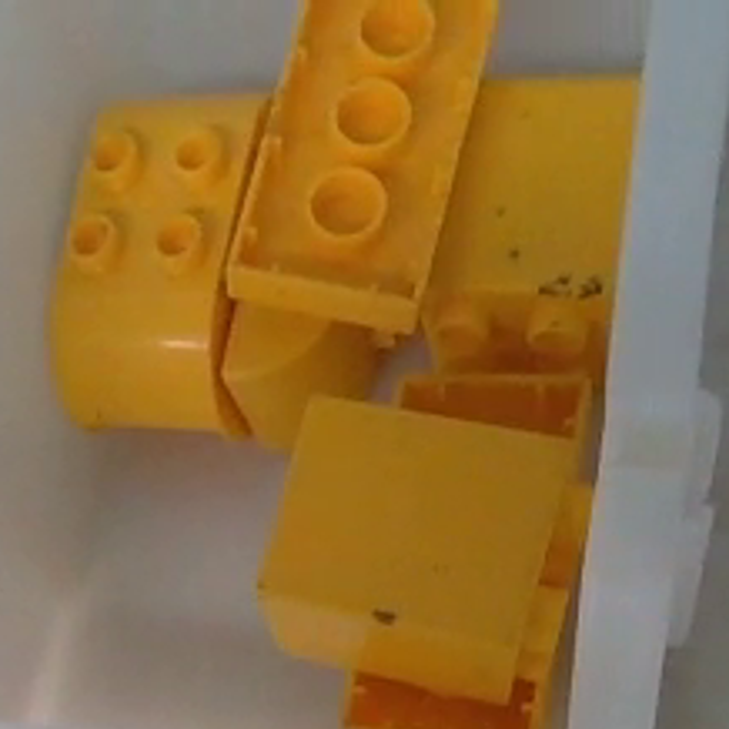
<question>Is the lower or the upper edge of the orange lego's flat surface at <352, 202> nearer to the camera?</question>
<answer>lower</answer>
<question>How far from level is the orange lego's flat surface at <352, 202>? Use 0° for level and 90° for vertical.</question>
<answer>7 degrees</answer>
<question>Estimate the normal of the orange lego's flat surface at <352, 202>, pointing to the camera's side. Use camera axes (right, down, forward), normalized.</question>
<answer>(-0.08, -0.43, -0.90)</answer>
